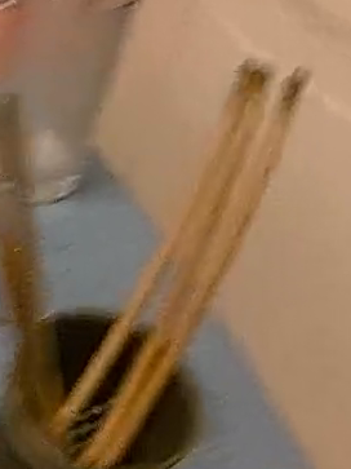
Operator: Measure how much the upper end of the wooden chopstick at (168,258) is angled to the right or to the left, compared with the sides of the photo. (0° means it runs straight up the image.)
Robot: 31° right.
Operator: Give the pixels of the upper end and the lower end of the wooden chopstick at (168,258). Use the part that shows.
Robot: (268,69) and (48,436)
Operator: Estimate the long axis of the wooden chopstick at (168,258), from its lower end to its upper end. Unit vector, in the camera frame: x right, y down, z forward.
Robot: (0.52, -0.85, 0.02)
